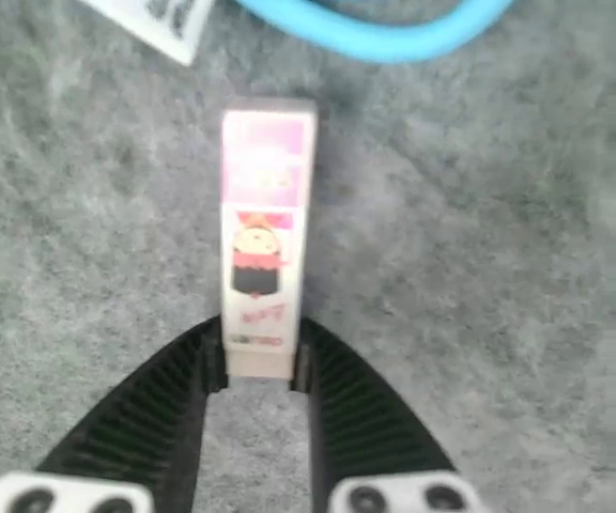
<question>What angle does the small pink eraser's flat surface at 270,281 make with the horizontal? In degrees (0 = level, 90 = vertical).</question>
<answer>8 degrees.</answer>
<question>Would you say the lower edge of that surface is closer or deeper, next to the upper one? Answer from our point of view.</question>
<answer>Deeper.</answer>
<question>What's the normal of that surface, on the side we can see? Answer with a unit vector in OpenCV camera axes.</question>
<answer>(0.00, 0.54, -0.84)</answer>
